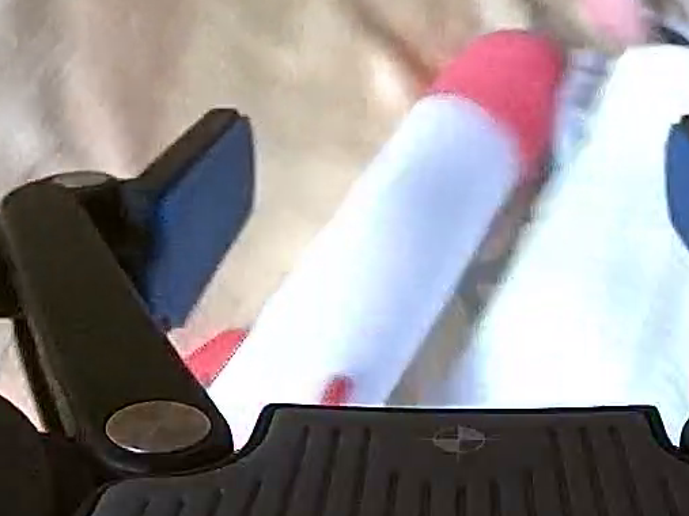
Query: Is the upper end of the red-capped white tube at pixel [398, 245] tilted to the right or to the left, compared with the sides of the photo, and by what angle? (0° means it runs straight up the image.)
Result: 36 degrees to the right
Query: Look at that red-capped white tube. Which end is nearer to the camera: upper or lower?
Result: the lower end
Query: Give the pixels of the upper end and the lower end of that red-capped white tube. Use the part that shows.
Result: [544, 36] and [248, 448]
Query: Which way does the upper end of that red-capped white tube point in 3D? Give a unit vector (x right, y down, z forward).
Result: [0.53, -0.72, 0.45]
